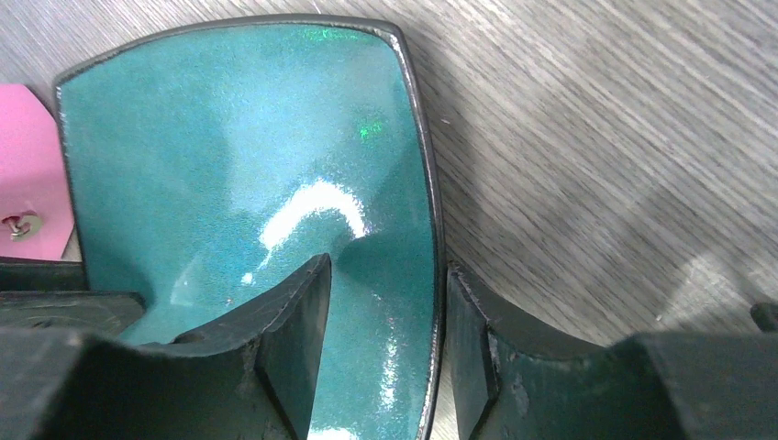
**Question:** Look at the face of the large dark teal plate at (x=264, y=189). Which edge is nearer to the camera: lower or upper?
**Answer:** Upper

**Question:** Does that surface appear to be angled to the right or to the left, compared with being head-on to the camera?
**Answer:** Left

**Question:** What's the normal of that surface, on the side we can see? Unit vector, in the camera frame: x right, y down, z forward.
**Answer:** [-0.35, 0.22, -0.91]

